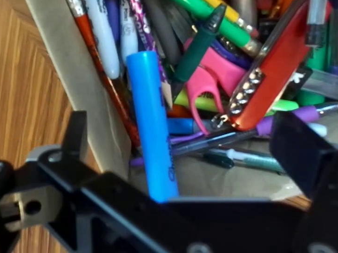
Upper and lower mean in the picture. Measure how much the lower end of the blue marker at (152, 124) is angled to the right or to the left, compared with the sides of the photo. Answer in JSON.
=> {"direction": "right", "degrees": 9}
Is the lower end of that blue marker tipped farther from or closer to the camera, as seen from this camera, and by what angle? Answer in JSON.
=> {"direction": "farther", "degrees": 10}
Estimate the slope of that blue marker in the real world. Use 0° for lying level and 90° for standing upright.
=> 20 deg
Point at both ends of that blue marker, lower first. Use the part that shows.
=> (164, 202) and (140, 51)
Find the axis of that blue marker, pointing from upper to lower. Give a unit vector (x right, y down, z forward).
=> x=0.14, y=0.97, z=0.18
